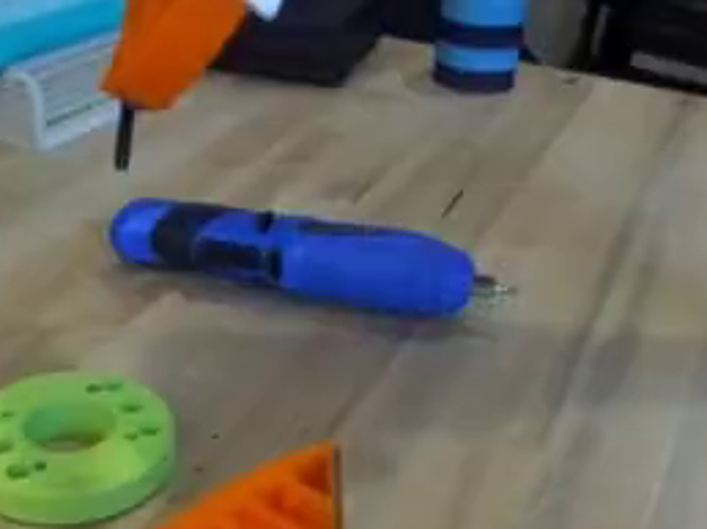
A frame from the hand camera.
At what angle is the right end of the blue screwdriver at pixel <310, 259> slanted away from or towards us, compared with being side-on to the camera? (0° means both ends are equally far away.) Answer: Towards by 16 degrees
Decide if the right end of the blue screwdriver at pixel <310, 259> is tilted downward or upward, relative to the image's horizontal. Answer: Down
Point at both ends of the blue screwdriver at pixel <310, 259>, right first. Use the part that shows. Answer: <505, 291> and <110, 226>
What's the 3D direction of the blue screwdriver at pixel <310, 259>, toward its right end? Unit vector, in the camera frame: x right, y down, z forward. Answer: (0.96, 0.16, -0.23)
